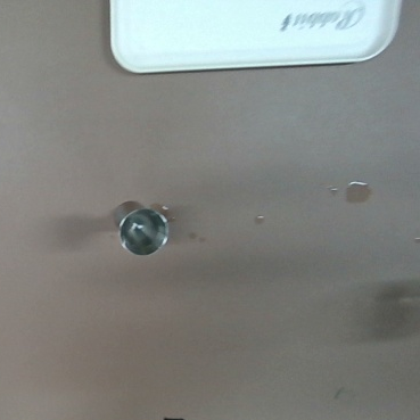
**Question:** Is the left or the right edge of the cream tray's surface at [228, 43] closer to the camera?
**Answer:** the left edge

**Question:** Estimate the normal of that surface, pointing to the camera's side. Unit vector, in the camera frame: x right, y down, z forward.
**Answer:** (0.30, 0.10, -0.95)

